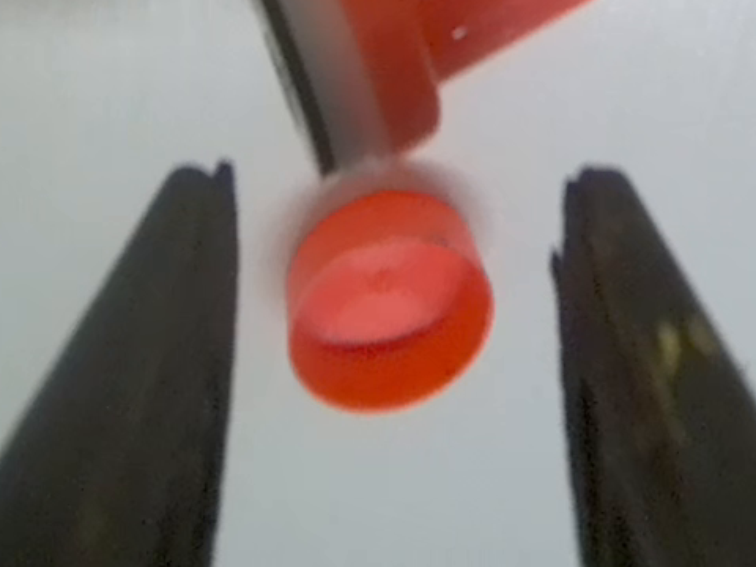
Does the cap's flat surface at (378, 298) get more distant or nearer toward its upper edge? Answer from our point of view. nearer
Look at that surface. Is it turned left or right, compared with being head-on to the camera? right
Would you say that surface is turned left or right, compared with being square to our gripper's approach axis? right
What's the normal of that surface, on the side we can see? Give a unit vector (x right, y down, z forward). [0.17, 0.73, -0.67]
